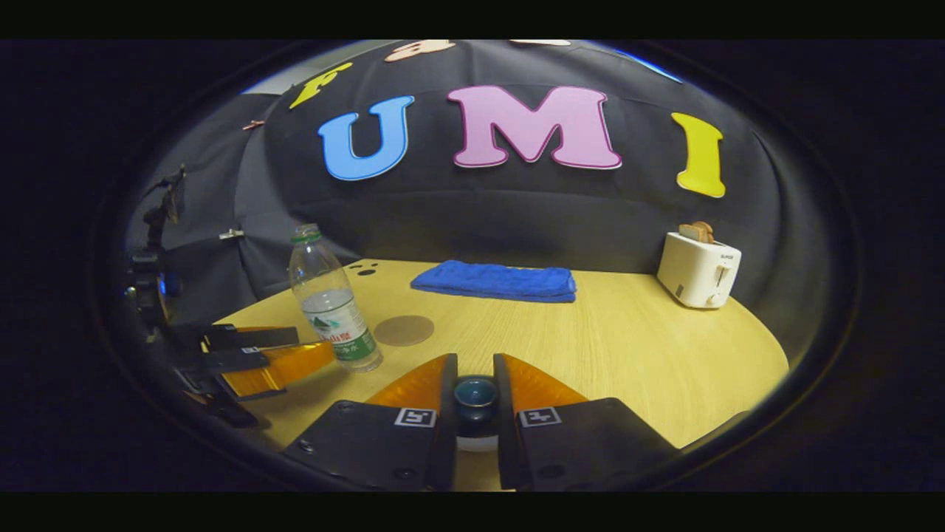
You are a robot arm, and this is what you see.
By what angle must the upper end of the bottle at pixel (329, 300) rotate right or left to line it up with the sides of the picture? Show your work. Ends: upper (300, 226); lower (370, 370)
Result: Turn it 26 degrees right.
